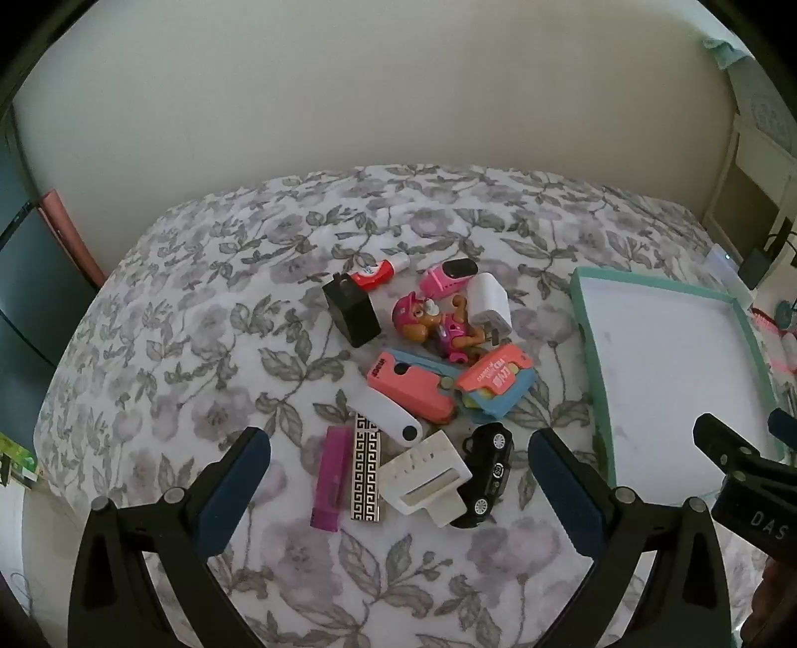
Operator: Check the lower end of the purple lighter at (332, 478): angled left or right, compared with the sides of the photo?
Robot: left
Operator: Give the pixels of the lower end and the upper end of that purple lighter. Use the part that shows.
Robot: (322, 530) and (343, 426)
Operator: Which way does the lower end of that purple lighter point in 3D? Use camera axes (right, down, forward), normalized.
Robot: (-0.13, 0.79, -0.60)
